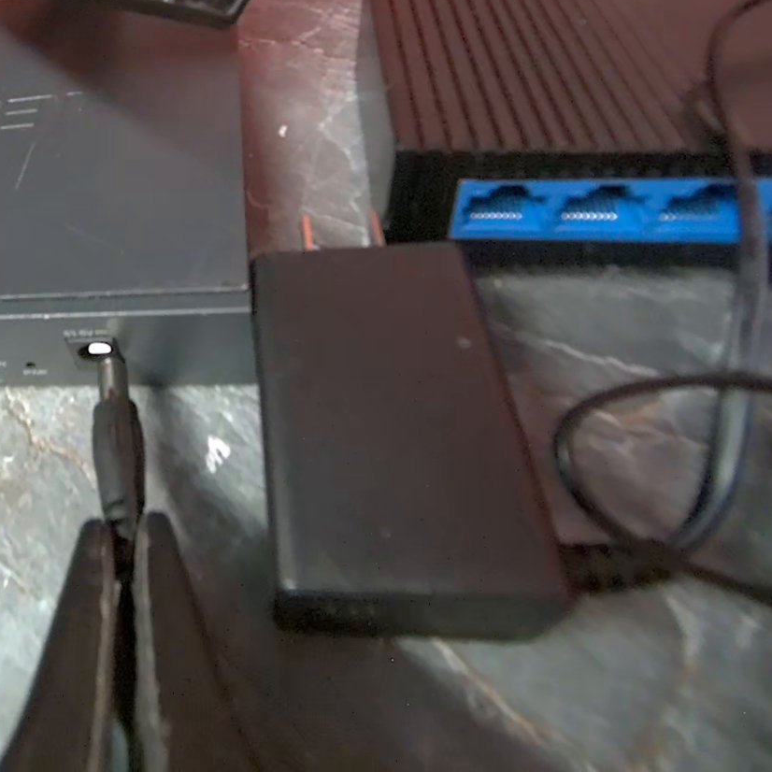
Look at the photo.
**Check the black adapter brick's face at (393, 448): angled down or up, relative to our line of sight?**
up

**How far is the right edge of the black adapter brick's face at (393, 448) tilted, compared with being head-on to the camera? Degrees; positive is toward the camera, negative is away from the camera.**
-9

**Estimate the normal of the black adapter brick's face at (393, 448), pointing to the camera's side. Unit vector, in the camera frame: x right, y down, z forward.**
x=0.13, y=-0.45, z=-0.88

